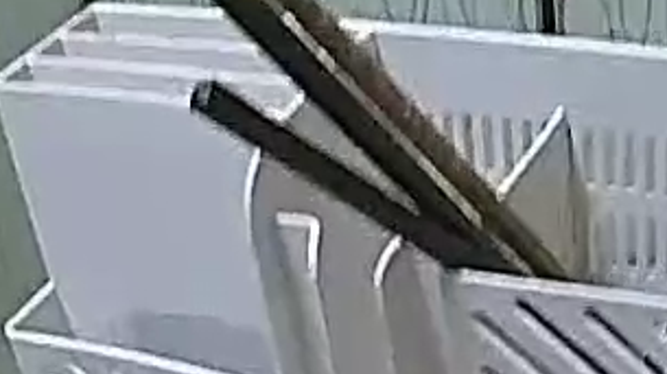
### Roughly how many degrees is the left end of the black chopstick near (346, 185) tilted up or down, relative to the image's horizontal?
32° up

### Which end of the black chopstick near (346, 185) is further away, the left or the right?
the right end

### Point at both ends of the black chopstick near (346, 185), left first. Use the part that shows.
(191, 91) and (501, 280)

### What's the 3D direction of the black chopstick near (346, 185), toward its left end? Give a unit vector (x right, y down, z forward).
(-0.73, -0.44, -0.52)

